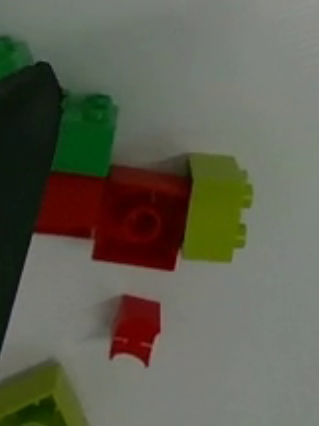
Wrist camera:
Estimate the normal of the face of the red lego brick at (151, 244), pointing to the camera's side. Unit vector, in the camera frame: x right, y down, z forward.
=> x=-0.07, y=0.33, z=-0.94
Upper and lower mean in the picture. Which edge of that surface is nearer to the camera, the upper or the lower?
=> The upper edge.
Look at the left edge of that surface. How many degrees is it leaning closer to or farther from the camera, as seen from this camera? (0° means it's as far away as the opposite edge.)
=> Farther from the camera by 5°.
